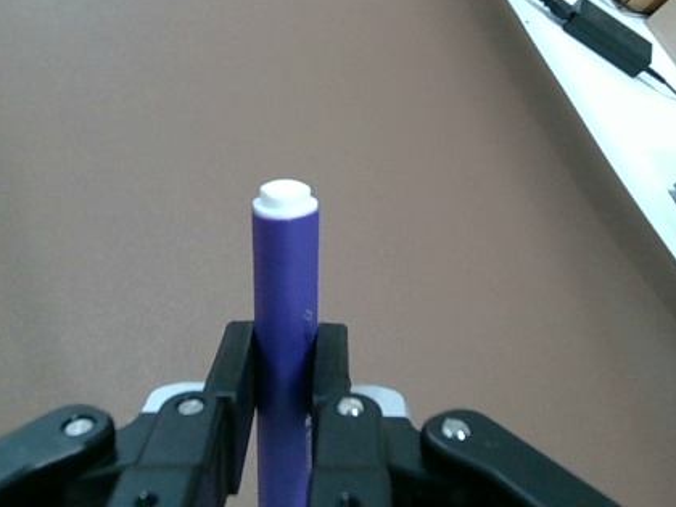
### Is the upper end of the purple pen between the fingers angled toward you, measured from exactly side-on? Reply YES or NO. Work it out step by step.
Ends: upper (290,181); lower (279,506)
Axis, lower to upper (right, down, forward): x=0.05, y=-0.94, z=-0.34
Result: YES

